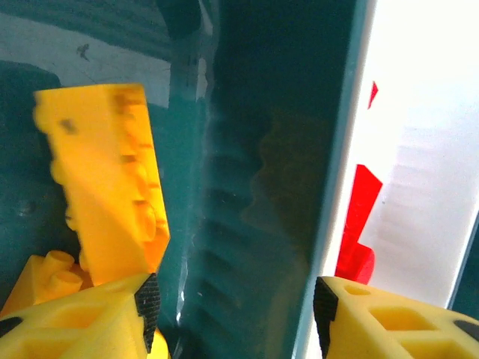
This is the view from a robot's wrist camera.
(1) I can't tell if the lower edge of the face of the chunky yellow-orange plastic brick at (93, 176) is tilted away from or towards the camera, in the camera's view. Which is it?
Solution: Away from the camera
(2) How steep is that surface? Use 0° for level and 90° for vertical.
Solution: 12 deg
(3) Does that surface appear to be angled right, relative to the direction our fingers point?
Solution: Yes
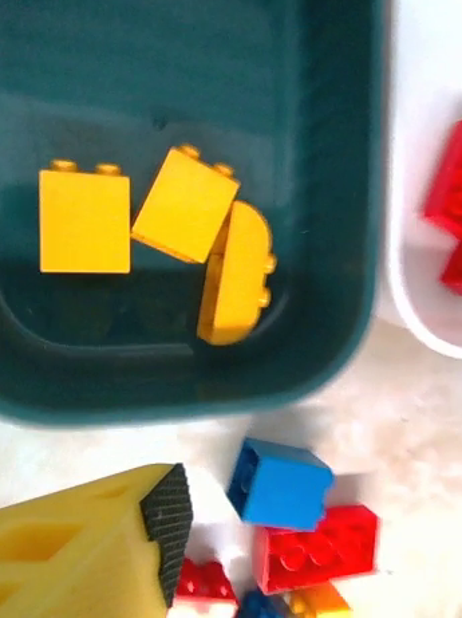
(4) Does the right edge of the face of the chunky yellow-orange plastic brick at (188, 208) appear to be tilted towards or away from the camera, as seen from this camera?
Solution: Away from the camera
